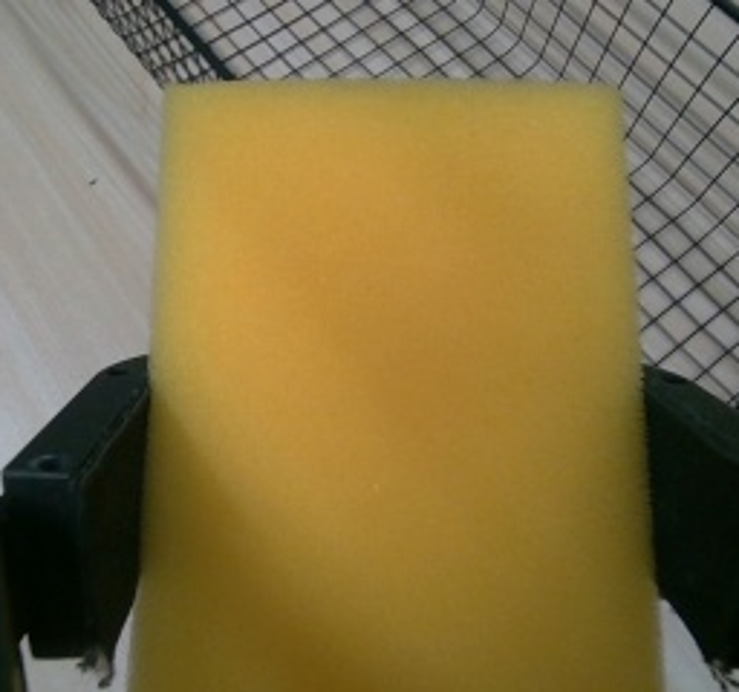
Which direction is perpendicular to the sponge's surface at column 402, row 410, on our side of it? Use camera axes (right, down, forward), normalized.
[0.08, -0.12, -0.99]
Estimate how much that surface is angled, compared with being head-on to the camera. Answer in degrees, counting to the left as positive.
-8
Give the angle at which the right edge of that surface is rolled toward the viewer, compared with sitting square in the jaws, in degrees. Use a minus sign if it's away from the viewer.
0
